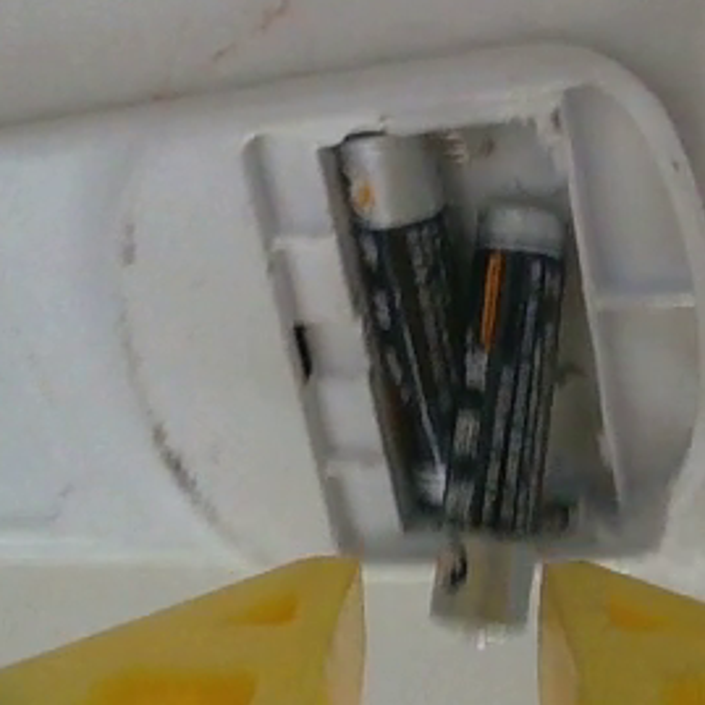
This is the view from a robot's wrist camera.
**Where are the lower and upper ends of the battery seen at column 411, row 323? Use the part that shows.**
column 426, row 520 and column 397, row 131

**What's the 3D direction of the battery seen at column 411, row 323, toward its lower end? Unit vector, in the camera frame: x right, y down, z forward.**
[0.09, 0.92, 0.38]

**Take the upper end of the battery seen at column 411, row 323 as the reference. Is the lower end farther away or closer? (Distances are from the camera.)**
Farther away.

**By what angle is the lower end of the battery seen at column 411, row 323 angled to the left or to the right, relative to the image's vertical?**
4° to the right.

